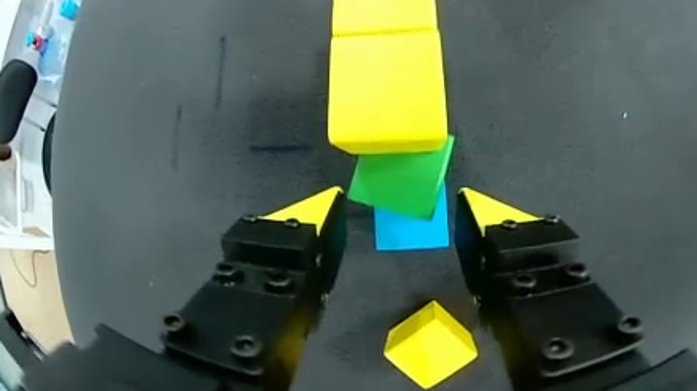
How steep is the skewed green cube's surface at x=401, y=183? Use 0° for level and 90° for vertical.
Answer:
2 degrees
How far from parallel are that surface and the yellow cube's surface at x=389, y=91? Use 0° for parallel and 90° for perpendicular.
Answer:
2 degrees
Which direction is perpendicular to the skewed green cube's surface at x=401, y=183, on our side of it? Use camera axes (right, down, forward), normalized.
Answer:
(-0.24, 0.02, -0.97)
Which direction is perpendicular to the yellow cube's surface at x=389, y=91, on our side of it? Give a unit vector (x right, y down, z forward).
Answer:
(-0.21, 0.00, -0.98)
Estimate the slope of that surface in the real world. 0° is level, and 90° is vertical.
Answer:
2 degrees
